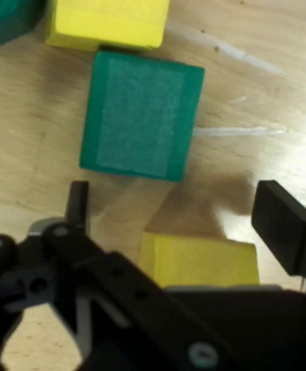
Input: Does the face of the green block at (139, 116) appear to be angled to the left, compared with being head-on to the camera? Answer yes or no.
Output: no
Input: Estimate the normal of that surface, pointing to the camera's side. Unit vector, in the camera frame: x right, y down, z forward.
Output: [0.18, 0.25, -0.95]
